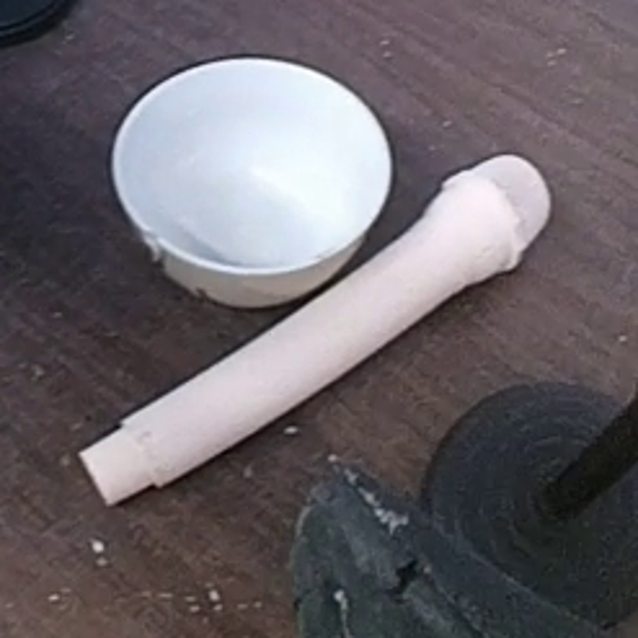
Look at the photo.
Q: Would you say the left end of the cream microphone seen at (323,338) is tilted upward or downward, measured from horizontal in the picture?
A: Downward.
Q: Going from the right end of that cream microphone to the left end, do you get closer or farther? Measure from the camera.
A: Closer.
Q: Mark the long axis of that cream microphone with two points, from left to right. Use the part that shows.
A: (92,478) and (540,175)
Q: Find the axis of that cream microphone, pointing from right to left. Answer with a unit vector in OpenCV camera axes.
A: x=-0.79, y=0.51, z=-0.33
